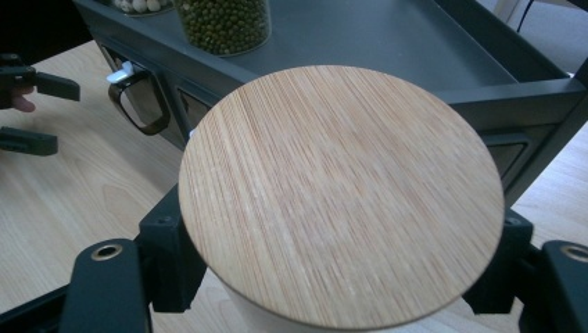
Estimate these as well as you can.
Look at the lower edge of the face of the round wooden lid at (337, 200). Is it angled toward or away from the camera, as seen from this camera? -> Toward.
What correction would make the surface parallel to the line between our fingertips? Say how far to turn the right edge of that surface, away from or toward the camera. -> Turn it 2 degrees away from the camera.
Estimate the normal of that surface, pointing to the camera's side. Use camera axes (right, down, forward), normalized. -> [-0.03, -0.58, -0.81]
